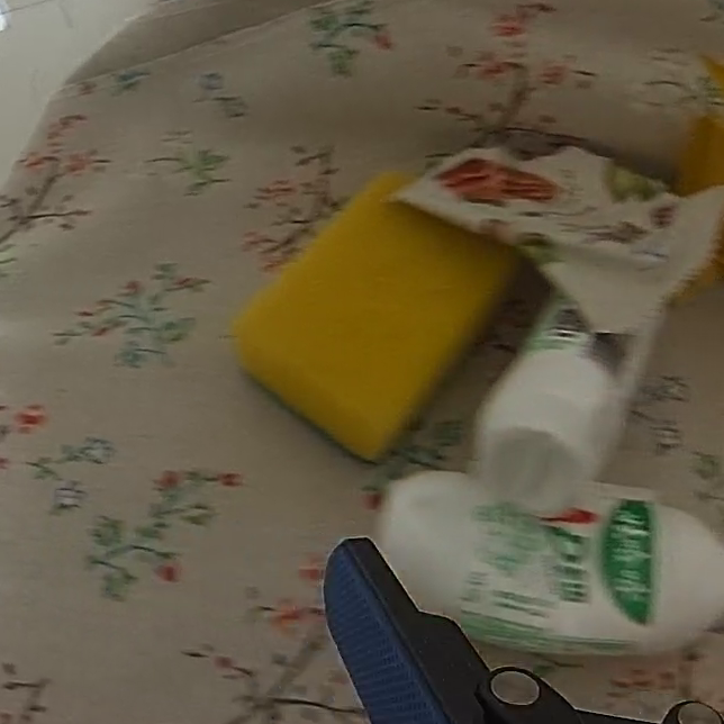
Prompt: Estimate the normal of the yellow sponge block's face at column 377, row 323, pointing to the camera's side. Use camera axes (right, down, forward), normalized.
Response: x=0.01, y=-0.43, z=-0.90

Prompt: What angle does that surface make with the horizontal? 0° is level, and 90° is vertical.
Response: 5°

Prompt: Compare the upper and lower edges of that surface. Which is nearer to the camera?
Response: lower

